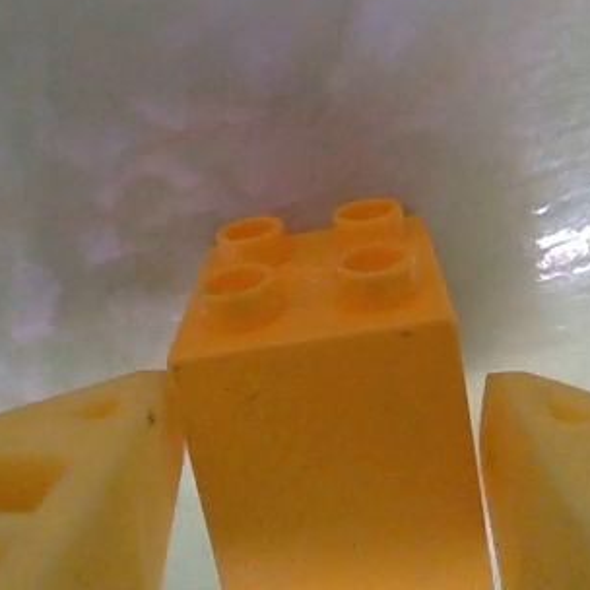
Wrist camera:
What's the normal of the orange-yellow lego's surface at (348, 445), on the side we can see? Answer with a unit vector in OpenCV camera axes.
x=-0.04, y=0.41, z=-0.91
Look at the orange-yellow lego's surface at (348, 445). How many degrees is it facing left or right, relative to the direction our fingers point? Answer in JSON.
{"direction": "right", "degrees": 1}
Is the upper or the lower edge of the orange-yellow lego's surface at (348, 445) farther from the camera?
lower
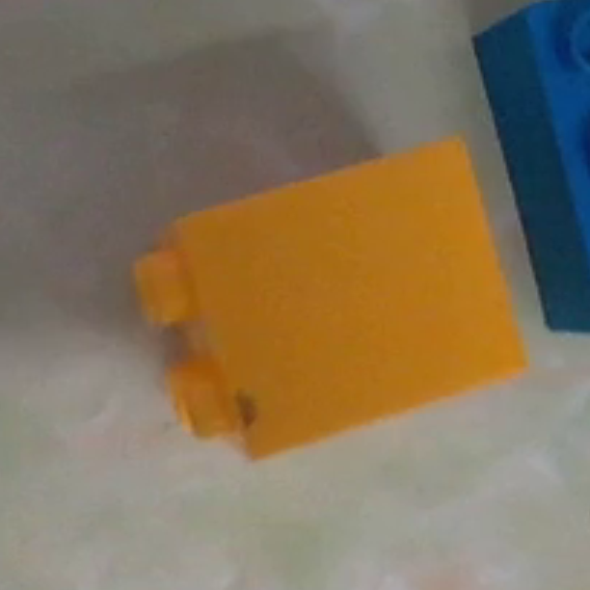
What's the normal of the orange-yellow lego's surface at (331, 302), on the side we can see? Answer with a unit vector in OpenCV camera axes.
x=0.20, y=-0.04, z=-0.98
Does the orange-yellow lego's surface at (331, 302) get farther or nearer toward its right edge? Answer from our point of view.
farther
